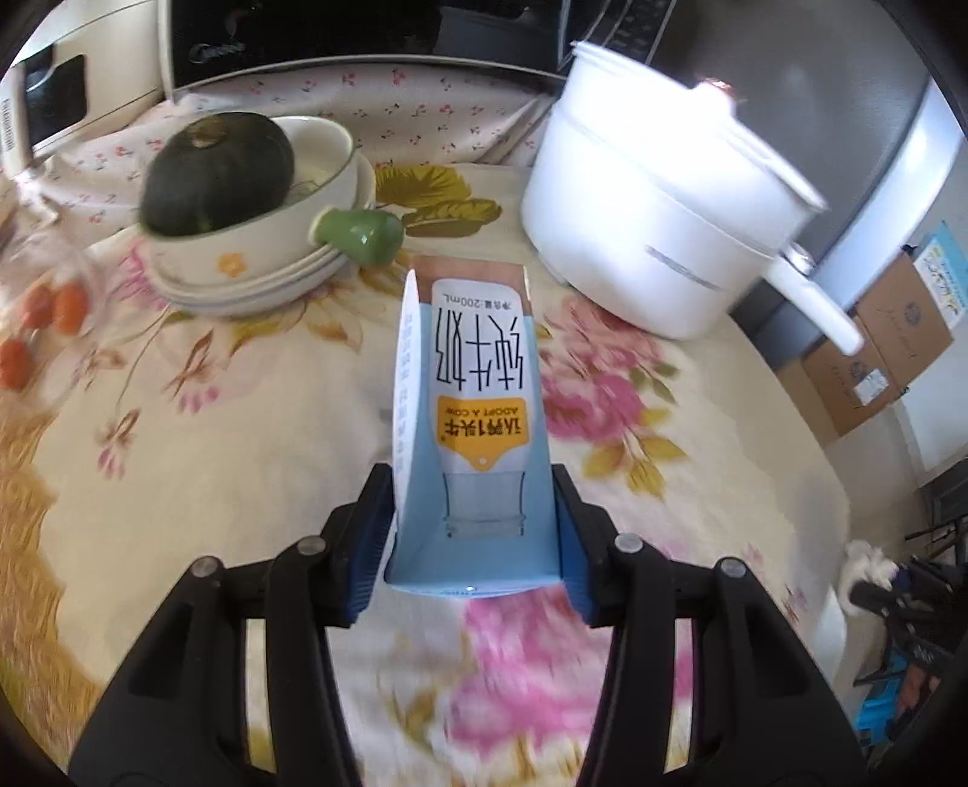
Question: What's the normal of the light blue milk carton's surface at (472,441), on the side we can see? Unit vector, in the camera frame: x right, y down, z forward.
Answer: x=0.17, y=-0.46, z=-0.87

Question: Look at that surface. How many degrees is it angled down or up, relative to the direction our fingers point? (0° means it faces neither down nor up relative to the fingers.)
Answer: 45° up

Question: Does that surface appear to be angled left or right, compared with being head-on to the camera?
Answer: Right

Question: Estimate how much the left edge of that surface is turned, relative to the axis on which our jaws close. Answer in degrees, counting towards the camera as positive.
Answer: 7

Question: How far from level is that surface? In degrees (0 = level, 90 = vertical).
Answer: 5°

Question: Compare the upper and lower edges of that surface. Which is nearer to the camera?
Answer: Lower

